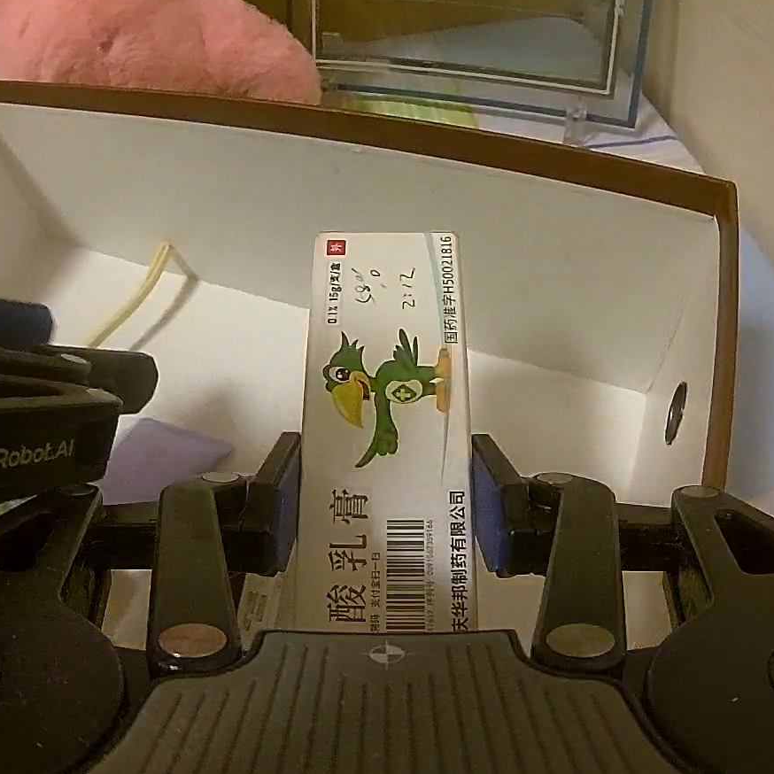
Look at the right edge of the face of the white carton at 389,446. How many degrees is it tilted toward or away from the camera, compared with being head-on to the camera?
toward by 1°
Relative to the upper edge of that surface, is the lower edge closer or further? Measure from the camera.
closer
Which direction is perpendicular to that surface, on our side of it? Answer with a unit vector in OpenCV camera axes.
(-0.02, -0.39, -0.92)
